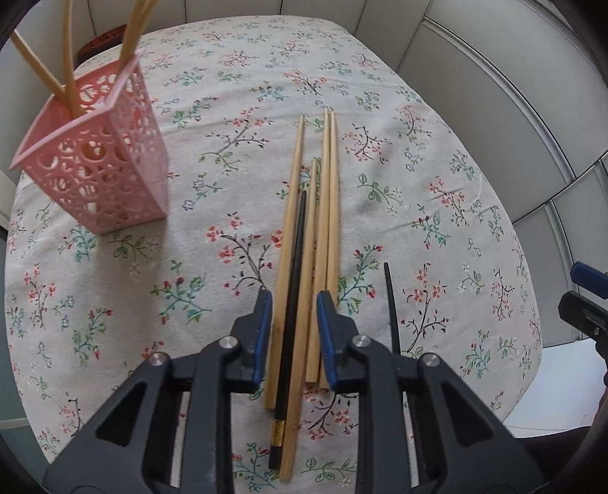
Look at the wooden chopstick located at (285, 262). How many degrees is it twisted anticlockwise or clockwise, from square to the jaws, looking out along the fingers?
Clockwise by 7°

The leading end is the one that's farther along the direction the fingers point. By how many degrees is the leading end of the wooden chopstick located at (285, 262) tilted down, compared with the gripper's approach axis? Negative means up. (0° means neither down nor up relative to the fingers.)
-52

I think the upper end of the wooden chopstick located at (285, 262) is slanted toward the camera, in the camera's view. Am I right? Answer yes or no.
No

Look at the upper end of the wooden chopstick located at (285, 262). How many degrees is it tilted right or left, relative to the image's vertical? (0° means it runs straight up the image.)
Right by 6°

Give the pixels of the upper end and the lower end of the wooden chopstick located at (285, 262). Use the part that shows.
(302, 115) and (269, 408)

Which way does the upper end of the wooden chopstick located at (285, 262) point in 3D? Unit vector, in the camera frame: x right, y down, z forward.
(0.08, -0.93, 0.36)

